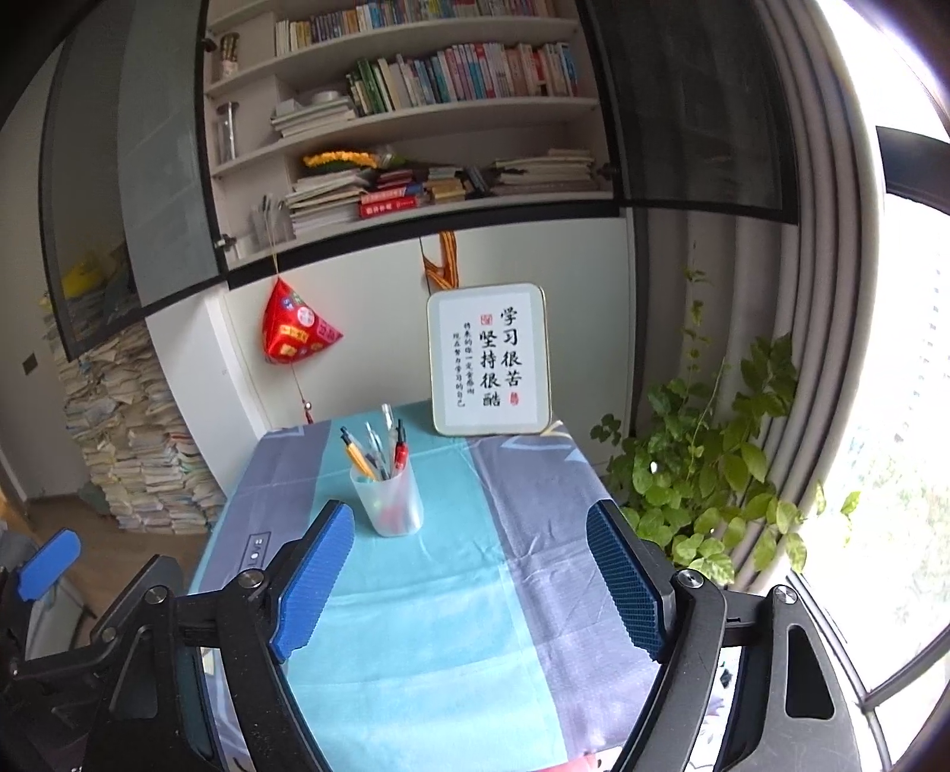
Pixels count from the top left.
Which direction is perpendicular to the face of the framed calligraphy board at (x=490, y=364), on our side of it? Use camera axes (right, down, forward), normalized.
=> [-0.19, 0.04, -0.98]
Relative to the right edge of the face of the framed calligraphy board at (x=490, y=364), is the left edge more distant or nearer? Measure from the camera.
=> More distant.
